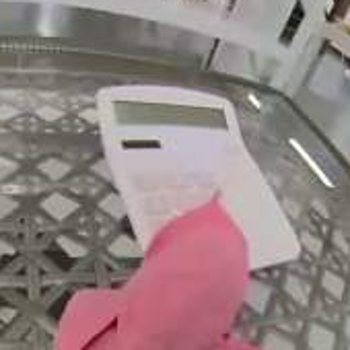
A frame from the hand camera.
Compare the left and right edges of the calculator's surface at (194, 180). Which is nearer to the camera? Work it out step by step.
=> Normal (right, down, forward): x=0.39, y=-0.63, z=-0.67
Result: Left.
